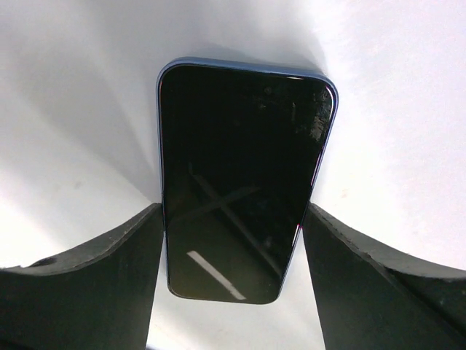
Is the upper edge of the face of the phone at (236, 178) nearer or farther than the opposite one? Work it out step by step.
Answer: Normal (right, down, forward): x=-0.06, y=0.52, z=-0.85
Result: Nearer.
